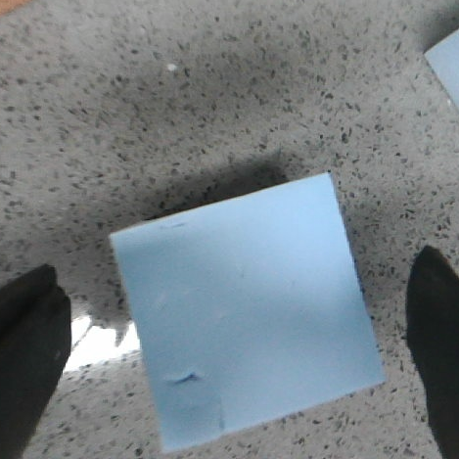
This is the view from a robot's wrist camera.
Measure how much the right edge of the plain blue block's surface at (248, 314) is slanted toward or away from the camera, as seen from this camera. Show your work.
Normal (right, down, forward): x=0.07, y=0.02, z=-1.00
Result: away by 7 degrees

